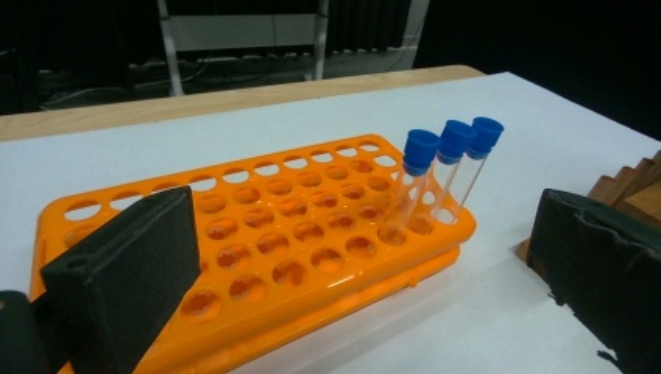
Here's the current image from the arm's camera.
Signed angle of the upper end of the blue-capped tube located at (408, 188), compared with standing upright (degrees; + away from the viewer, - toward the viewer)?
-3
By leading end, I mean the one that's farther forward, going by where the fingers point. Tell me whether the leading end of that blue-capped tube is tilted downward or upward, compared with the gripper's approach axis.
Downward
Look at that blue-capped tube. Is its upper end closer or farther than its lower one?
Closer
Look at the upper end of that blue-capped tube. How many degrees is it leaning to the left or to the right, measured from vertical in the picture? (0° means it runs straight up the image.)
19° to the right
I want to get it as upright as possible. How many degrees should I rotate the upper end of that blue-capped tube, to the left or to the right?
0°
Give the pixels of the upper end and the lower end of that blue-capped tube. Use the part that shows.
(427, 131) and (389, 244)
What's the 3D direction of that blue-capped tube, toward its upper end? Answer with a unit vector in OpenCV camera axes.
x=0.10, y=-0.73, z=-0.68
